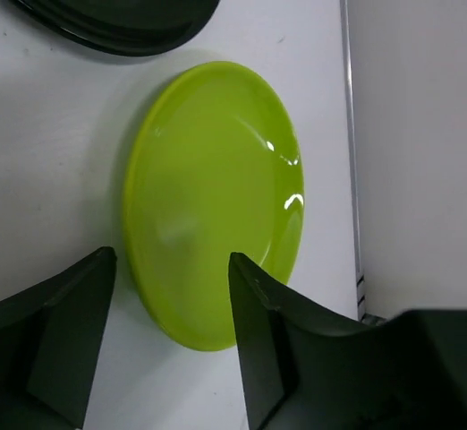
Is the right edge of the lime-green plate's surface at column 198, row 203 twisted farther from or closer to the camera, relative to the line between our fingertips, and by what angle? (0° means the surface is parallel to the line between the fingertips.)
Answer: 46 deg farther.
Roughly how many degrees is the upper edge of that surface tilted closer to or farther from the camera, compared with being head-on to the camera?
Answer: 3 deg closer.
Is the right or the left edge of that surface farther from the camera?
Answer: Right.
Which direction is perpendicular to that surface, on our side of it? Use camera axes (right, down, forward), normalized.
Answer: (0.81, 0.06, -0.58)
